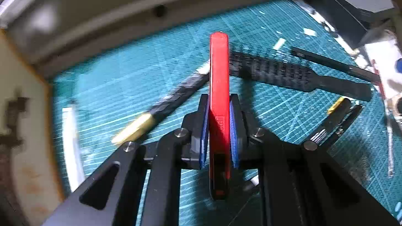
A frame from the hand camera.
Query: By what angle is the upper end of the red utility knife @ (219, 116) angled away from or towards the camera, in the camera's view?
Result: 2 degrees away from the camera
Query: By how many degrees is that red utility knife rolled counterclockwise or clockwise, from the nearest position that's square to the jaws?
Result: 0 degrees
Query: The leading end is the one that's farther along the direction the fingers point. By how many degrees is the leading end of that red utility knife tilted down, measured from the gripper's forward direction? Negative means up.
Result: -53
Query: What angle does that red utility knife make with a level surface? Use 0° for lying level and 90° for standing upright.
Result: 17 degrees
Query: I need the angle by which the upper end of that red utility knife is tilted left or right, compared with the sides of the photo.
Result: 0 degrees
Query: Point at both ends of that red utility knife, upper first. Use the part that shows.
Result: (219, 32) and (219, 199)
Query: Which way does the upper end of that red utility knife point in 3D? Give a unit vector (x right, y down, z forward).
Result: [0.02, -1.00, 0.04]
